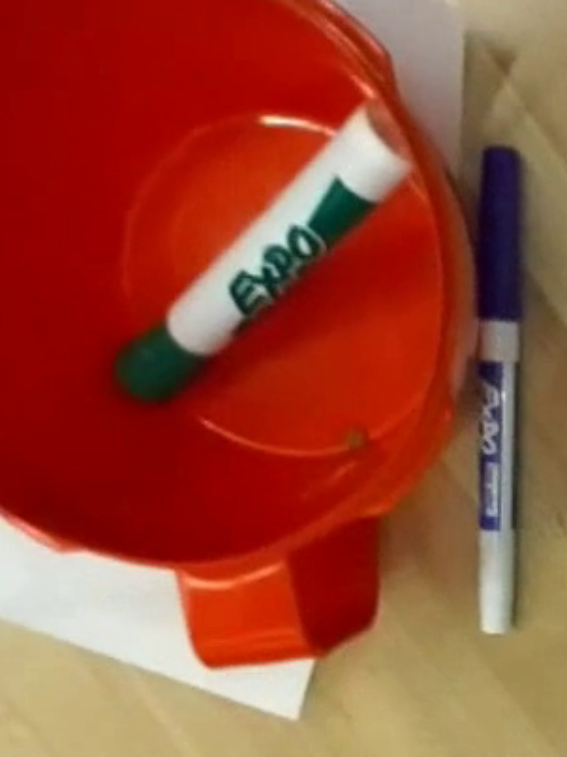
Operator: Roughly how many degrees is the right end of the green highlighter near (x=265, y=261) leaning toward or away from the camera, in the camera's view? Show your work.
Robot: Ends: right (x=396, y=131); left (x=130, y=395)
Axis, left to right (right, down, forward): (0.55, -0.54, -0.64)
Result: toward by 38°
